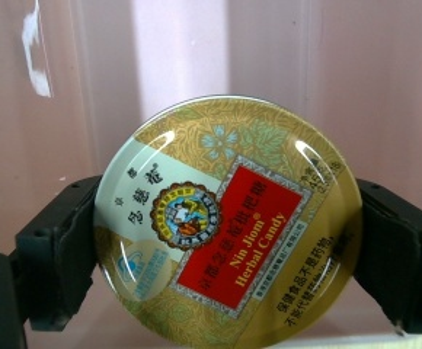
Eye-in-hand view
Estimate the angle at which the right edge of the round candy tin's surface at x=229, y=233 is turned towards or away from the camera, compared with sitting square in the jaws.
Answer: 1 degree towards
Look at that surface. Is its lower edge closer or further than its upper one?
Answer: further
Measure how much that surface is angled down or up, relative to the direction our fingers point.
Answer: 6 degrees up
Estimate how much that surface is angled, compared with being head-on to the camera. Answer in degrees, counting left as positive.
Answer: -6
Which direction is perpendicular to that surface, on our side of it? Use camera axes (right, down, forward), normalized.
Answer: (0.05, 0.20, -0.98)
